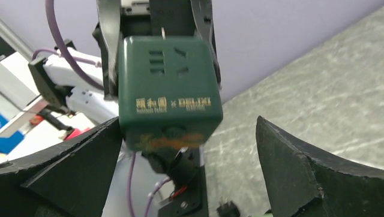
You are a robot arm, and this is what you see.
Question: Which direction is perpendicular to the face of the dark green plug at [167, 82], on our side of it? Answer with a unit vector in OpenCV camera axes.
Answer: [0.17, -0.39, -0.90]

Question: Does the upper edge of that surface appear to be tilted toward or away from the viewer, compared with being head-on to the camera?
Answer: Away

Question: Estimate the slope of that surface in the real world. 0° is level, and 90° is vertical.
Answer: 57 degrees

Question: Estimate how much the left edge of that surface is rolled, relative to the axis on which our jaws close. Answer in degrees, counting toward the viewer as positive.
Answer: 11

